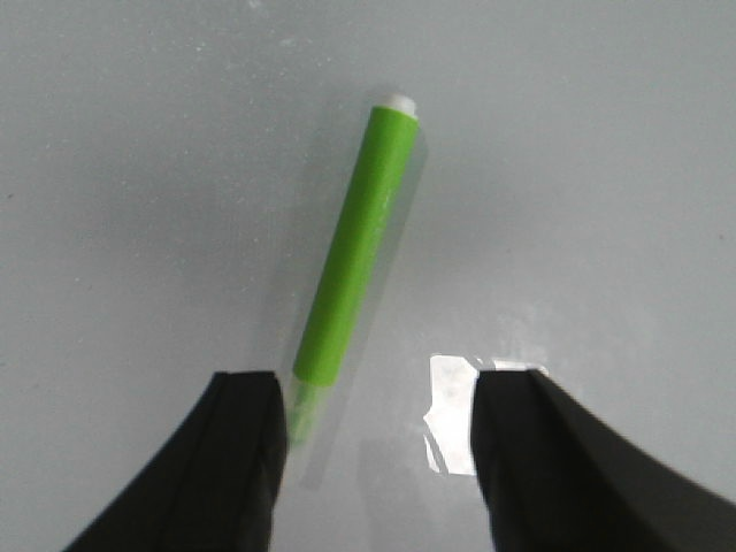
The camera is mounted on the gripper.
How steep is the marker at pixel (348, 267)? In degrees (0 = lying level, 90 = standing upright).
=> 2 deg
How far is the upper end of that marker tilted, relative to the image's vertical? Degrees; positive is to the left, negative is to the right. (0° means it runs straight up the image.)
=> -17
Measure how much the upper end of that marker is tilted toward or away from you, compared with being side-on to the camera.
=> toward me by 9 deg
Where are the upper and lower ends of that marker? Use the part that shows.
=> (401, 95) and (296, 440)
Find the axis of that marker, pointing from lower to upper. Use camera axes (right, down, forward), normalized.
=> x=0.29, y=-0.94, z=-0.15
